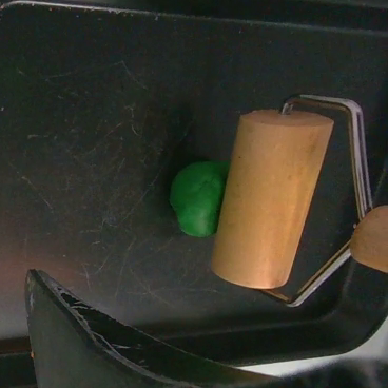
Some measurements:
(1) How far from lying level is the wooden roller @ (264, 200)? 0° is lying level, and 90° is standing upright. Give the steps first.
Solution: Ends: upper (284, 110); lower (245, 286)
Axis, lower to upper (right, down, forward): [0.13, -0.96, -0.25]
Up: [0.65, 0.24, -0.72]
Result: 2 degrees
